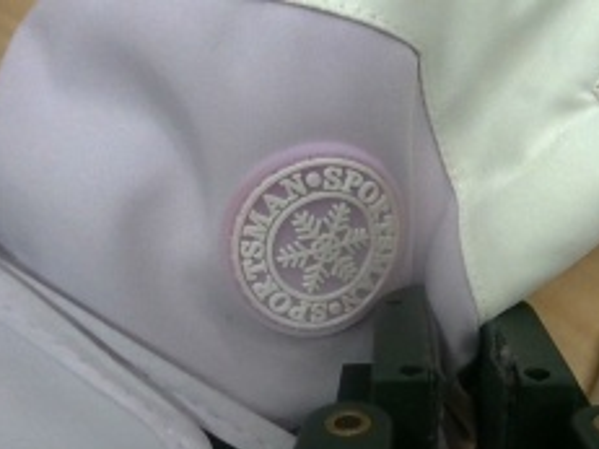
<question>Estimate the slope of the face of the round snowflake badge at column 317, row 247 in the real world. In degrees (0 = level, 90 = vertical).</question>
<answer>47 degrees</answer>
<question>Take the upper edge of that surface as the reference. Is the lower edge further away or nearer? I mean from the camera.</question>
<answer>further away</answer>
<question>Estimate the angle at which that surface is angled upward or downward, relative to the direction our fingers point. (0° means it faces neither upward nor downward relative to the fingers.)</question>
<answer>1 degree down</answer>
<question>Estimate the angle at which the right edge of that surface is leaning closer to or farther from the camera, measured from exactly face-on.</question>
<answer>6 degrees farther</answer>
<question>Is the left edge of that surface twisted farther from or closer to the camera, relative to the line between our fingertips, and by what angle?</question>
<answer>13 degrees closer</answer>
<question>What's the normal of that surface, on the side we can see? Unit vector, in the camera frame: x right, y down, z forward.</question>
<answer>[0.07, 0.17, -0.98]</answer>
